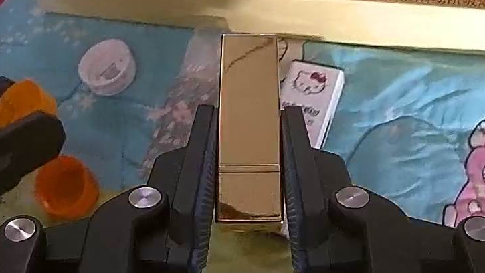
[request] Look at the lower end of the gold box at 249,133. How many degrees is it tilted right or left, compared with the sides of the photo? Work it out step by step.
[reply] Ends: lower 249,231; upper 249,34
Result: 0°.
